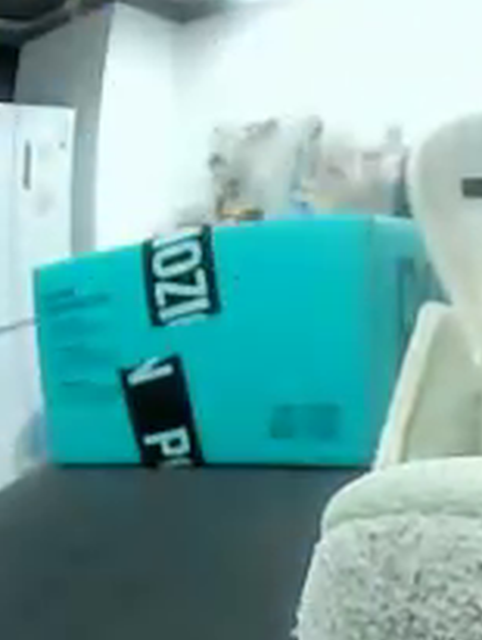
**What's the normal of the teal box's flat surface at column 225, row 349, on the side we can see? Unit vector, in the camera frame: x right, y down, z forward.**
[-0.50, 0.12, -0.86]

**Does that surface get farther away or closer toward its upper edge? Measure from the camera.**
Closer

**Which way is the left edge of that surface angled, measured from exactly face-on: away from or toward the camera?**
Away

